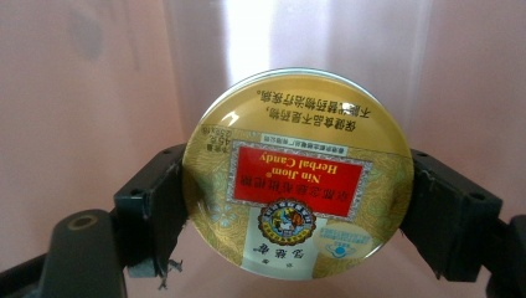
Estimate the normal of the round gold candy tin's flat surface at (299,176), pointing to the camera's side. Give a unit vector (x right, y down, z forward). x=-0.06, y=0.30, z=-0.95
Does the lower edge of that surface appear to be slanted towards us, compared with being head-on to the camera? no
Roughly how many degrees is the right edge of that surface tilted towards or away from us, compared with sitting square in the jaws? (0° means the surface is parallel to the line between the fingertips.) towards us by 4°
